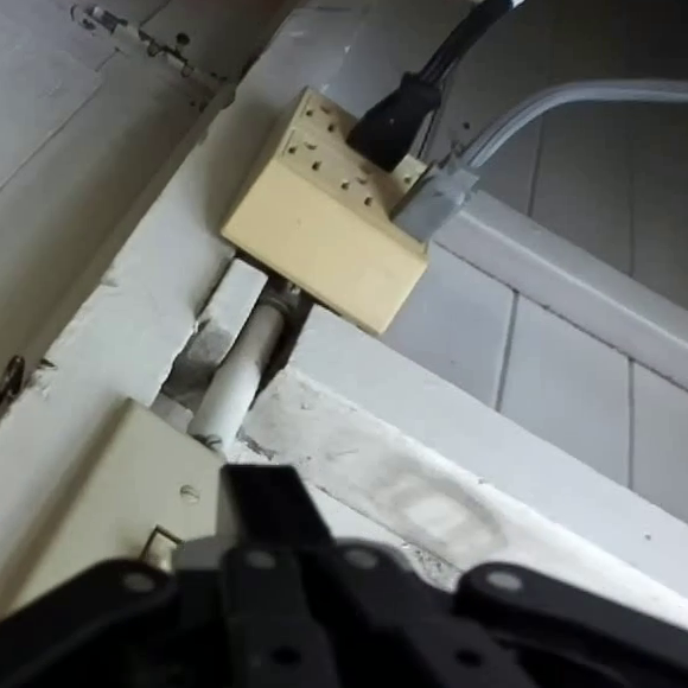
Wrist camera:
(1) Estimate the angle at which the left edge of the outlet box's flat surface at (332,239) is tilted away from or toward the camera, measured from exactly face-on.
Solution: 15 degrees toward
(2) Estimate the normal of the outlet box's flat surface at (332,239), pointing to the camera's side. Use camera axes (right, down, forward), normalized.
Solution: x=0.27, y=0.06, z=-0.96
